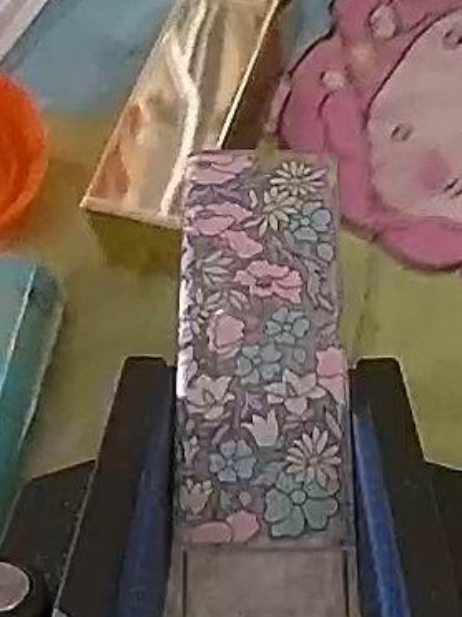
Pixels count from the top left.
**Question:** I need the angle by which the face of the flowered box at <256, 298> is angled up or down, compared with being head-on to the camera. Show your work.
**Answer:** Normal (right, down, forward): (-0.08, -0.42, -0.90)
Result: up by 25°

